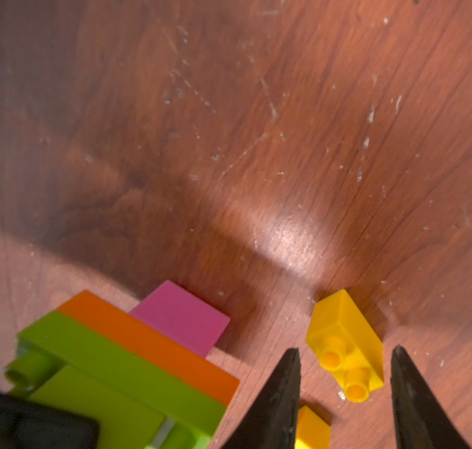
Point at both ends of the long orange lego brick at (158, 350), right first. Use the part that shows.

(234, 394) and (69, 298)

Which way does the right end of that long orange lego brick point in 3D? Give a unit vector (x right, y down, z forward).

(0.81, 0.55, -0.22)

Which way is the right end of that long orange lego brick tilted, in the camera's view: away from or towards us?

Towards

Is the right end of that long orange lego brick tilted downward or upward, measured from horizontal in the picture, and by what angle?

Down by 30 degrees

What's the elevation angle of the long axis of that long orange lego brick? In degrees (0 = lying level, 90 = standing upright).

1 degree

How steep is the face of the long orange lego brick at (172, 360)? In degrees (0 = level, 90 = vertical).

86 degrees

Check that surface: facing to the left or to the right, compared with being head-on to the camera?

Right

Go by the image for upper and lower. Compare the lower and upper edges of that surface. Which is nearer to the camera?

Lower

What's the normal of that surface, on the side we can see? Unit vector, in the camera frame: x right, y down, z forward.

(0.41, -0.77, -0.48)

